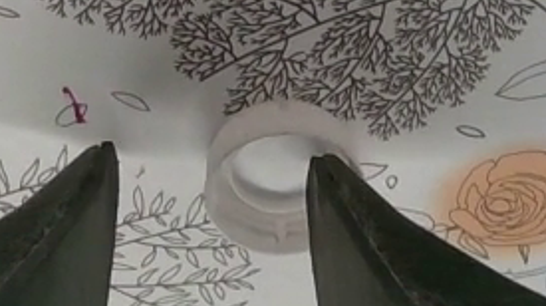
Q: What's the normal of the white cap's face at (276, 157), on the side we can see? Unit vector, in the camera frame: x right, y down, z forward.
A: [0.08, 0.59, -0.80]
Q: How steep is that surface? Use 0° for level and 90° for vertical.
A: 2°
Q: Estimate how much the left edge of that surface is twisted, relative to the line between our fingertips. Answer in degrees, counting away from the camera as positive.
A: -2
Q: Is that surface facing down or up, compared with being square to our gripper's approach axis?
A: up
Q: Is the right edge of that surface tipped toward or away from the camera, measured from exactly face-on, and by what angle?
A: away from the camera by 6°
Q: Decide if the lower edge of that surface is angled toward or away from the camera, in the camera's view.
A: away from the camera
